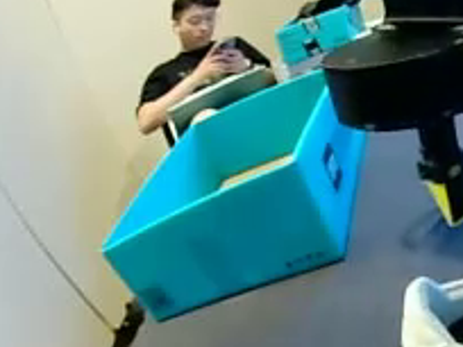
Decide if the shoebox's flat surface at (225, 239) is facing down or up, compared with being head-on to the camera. down
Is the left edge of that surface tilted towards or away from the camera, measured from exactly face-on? away from the camera
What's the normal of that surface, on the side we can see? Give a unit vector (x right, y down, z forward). (-0.26, 0.50, -0.82)
